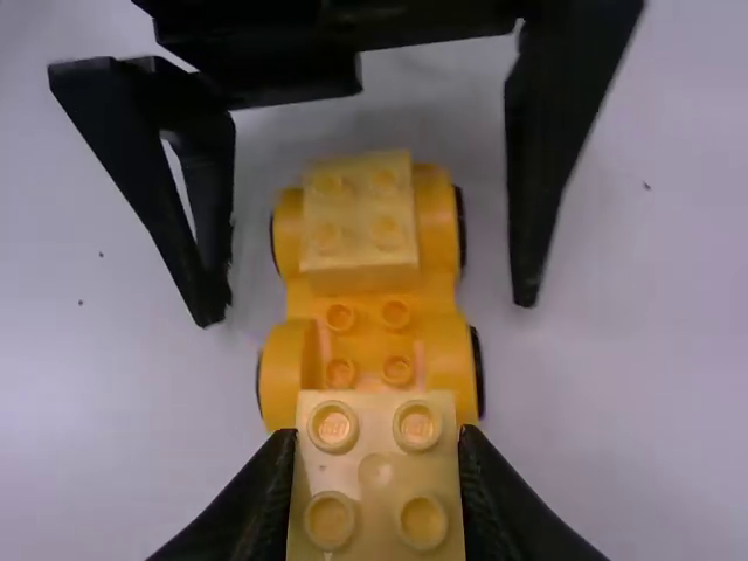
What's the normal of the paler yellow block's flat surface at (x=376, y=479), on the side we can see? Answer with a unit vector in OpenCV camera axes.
[-0.03, -0.43, -0.90]

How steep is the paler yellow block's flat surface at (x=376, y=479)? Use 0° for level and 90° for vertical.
6°

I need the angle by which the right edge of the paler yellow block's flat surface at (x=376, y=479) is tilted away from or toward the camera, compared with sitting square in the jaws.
toward by 1°

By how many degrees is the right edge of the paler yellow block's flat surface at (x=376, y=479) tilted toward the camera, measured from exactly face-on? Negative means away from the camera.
1

